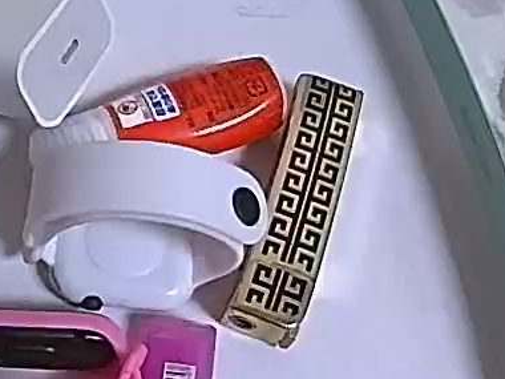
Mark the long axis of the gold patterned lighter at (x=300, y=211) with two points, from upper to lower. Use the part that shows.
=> (x=331, y=79) and (x=261, y=342)
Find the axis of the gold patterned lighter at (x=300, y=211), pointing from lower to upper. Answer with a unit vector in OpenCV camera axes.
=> x=0.26, y=-0.84, z=0.48
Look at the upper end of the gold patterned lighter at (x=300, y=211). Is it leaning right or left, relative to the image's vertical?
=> Right
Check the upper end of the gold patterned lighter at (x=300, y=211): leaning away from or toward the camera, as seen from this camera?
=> Away
